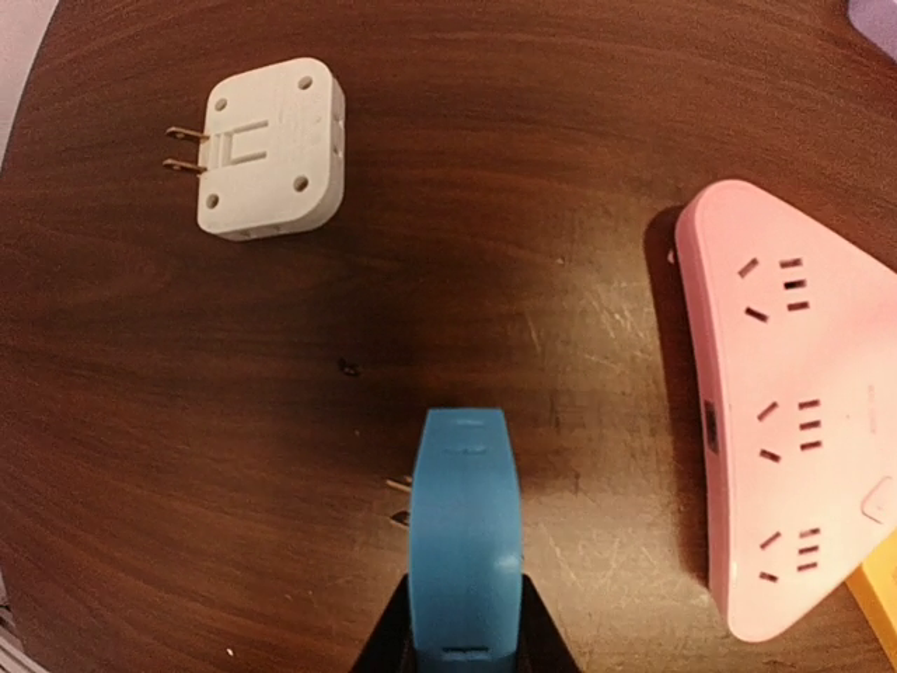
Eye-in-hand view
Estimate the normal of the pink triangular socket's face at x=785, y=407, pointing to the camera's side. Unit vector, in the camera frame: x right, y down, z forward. x=-0.29, y=0.02, z=-0.96
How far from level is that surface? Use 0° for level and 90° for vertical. 10 degrees.
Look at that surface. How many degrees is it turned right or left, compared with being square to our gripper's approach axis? 16 degrees left.
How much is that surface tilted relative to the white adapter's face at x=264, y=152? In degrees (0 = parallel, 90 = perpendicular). 10 degrees.
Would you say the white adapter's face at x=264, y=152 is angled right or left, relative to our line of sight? Left.
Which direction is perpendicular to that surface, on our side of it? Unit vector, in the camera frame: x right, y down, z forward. x=-0.12, y=0.00, z=-0.99
